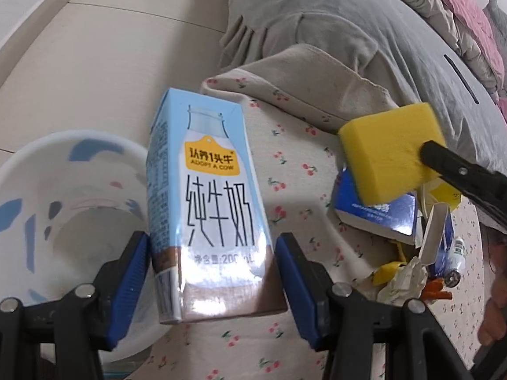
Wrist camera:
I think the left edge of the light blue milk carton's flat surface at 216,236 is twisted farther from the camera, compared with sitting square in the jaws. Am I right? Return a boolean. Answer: False
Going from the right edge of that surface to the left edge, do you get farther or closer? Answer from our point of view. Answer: Closer.
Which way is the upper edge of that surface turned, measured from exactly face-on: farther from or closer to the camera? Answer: Farther.
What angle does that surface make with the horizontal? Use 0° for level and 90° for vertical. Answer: 8°.
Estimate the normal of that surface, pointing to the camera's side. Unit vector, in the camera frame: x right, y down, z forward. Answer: (0.44, -0.47, -0.76)
